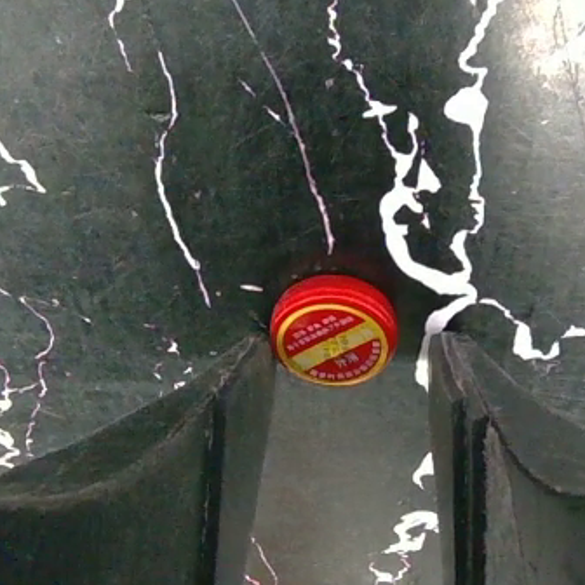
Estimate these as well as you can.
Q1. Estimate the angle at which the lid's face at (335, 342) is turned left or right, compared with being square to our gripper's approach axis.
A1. Right by 1 degree

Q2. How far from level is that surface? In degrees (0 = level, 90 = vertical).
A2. 3 degrees

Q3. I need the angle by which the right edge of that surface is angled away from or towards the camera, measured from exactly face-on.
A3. Towards by 2 degrees

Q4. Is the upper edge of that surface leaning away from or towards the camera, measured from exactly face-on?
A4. Towards

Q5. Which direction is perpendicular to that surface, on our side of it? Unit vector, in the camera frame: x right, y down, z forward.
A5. (-0.08, 0.61, -0.79)

